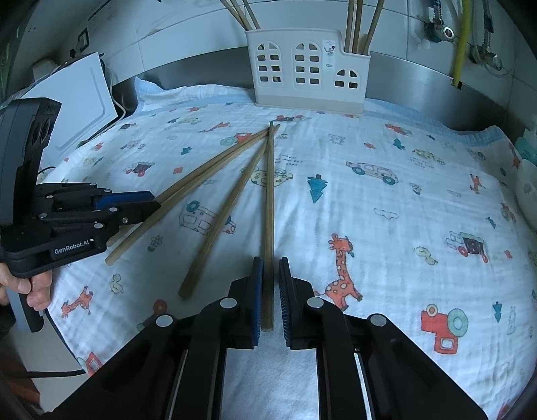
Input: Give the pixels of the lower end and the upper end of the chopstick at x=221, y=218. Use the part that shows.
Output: x=181, y=297 and x=265, y=142
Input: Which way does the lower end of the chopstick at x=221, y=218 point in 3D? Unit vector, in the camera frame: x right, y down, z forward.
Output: (-0.29, 0.73, -0.62)
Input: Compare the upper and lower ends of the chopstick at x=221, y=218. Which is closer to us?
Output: lower
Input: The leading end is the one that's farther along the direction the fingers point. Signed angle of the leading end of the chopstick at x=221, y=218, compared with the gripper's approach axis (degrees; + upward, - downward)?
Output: 35
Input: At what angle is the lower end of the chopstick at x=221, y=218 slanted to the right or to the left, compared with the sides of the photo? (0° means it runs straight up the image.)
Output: 29 degrees left
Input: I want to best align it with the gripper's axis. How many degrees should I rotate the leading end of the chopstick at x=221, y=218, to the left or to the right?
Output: turn it 20 degrees left
